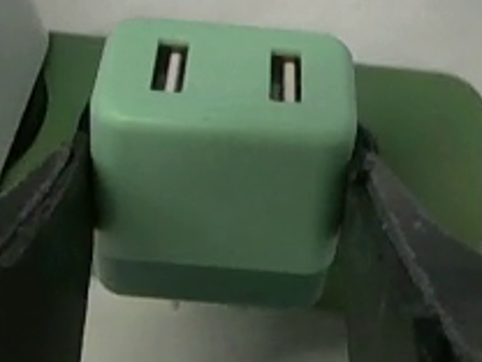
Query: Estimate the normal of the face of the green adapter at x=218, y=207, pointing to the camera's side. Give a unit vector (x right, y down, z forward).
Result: x=-0.04, y=0.71, z=-0.70
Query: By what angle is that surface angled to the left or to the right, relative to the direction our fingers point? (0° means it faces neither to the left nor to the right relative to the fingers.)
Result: 1 deg left
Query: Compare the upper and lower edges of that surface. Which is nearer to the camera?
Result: upper
